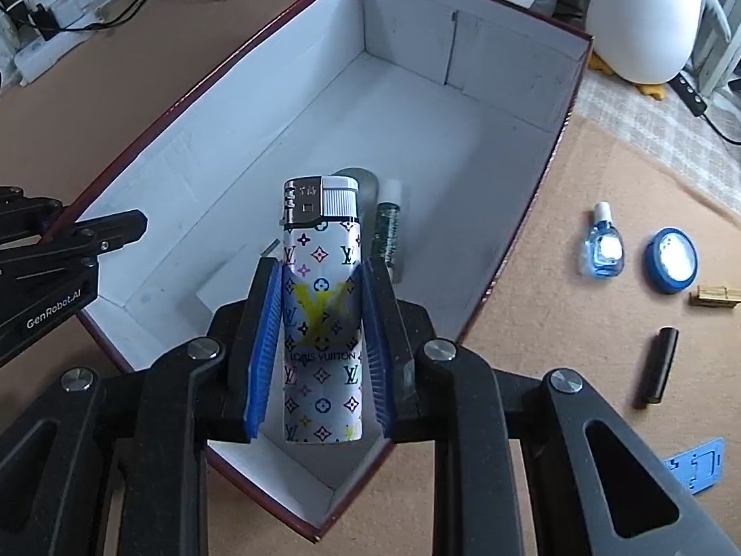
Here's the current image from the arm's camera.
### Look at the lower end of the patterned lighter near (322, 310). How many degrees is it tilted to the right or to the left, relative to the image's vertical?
Left by 1°.

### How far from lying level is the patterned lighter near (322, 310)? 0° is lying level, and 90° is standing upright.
17°.

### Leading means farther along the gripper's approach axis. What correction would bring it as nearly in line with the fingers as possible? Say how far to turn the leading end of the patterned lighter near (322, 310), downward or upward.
Turn it down by 58°.

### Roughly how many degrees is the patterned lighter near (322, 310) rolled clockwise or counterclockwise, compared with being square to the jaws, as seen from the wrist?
CW by 1°.

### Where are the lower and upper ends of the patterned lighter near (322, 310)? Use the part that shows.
(321, 443) and (323, 175)

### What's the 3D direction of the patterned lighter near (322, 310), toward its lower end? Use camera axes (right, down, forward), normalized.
x=0.01, y=1.00, z=-0.03

